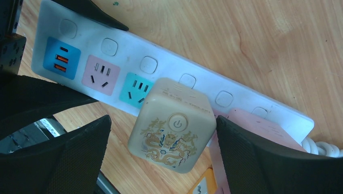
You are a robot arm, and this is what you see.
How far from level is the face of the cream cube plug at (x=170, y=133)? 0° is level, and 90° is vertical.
2°.
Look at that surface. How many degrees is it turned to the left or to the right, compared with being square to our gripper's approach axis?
2° to the left.
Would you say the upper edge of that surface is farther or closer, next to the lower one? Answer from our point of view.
Closer.
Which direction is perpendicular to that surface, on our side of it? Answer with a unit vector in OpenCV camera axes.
[-0.02, 0.32, -0.95]
